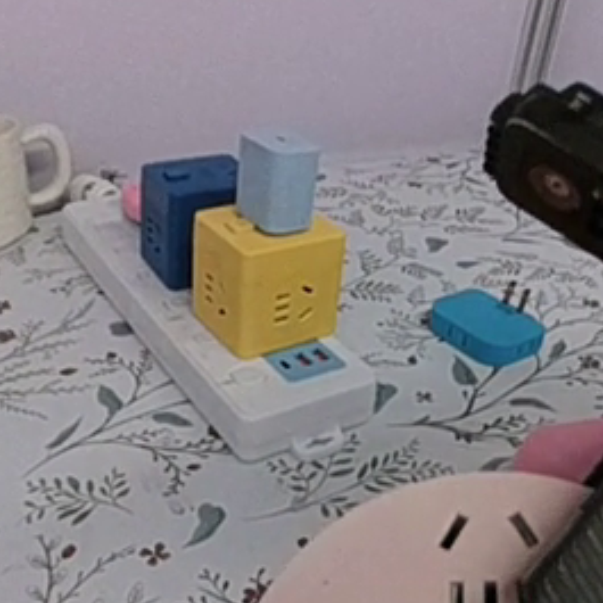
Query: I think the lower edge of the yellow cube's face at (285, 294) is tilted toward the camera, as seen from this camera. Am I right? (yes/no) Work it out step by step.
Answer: Normal (right, down, forward): [0.52, 0.42, -0.74]
Result: no
